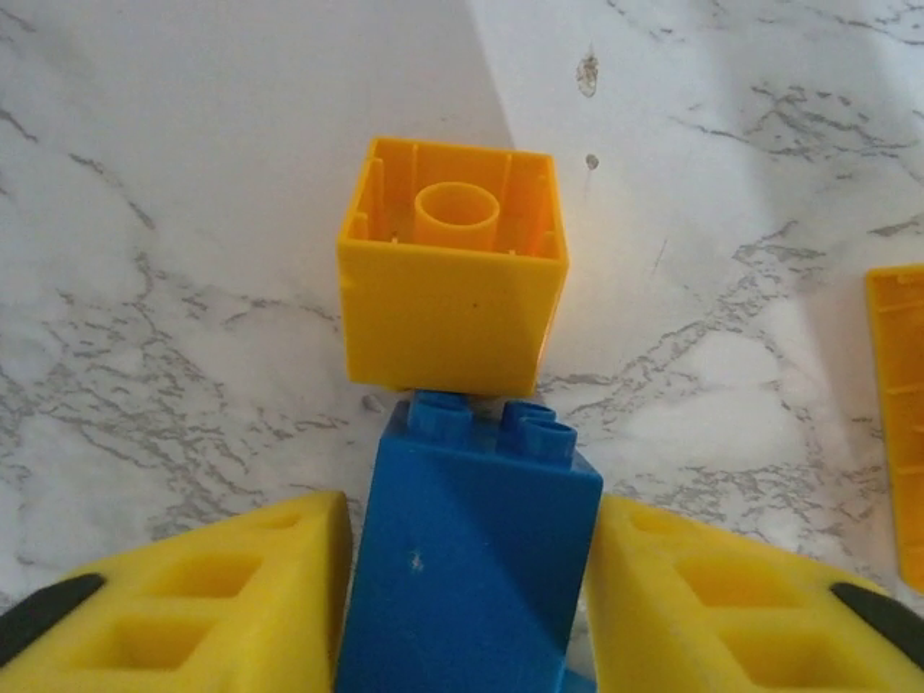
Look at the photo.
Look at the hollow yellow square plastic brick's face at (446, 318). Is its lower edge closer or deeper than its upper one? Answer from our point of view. deeper
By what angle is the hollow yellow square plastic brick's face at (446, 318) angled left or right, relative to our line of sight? left by 5 degrees
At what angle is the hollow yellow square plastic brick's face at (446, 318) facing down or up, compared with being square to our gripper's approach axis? down by 14 degrees
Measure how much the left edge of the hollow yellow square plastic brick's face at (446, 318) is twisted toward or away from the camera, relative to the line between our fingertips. away by 2 degrees
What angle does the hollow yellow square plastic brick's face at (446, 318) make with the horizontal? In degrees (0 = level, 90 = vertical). 40 degrees
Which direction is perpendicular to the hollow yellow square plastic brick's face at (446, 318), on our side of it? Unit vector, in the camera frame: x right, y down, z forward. x=-0.05, y=0.69, z=-0.73
